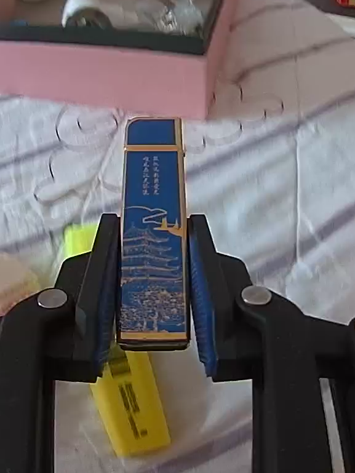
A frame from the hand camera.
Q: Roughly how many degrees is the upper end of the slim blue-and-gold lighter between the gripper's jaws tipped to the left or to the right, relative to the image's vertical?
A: 0 degrees
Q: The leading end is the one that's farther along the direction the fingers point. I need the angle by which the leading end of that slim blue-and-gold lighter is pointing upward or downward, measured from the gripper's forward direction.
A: Upward by 29 degrees
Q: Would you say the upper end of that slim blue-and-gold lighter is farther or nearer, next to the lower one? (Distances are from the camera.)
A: Farther
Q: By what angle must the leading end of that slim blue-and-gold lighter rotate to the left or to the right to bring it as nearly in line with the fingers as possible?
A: Turn it to the left by 1 degree
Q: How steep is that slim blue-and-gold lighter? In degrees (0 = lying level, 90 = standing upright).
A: 1 degree
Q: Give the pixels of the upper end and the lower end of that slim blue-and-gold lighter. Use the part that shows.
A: (156, 117) and (155, 351)
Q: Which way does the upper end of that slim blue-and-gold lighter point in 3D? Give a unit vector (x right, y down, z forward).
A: (-0.03, -0.86, 0.51)
